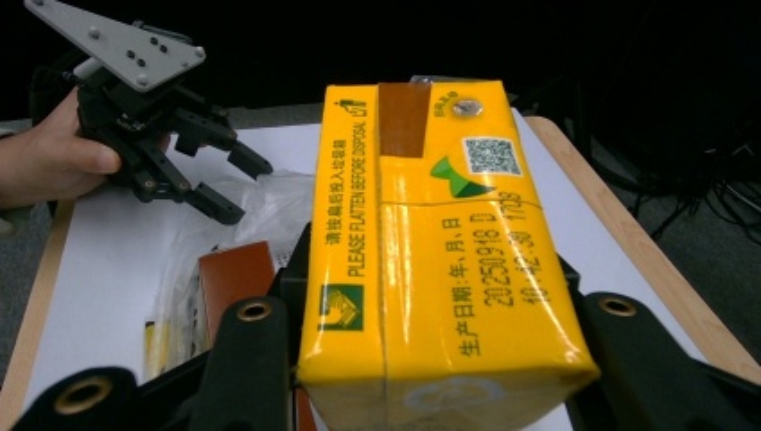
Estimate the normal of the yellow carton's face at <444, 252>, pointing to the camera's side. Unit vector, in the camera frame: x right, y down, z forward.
(-0.05, -0.57, -0.82)
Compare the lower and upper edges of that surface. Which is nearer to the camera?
the lower edge
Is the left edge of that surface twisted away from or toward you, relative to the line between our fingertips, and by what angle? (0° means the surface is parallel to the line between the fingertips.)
away from me by 3 degrees
